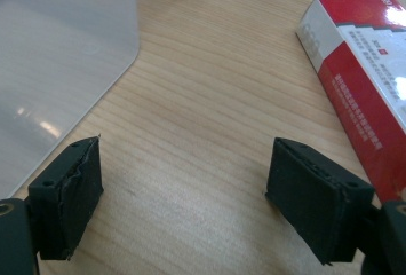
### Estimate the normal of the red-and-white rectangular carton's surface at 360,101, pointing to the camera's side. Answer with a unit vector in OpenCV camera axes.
(-0.97, 0.03, -0.23)

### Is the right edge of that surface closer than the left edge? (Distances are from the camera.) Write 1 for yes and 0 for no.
1

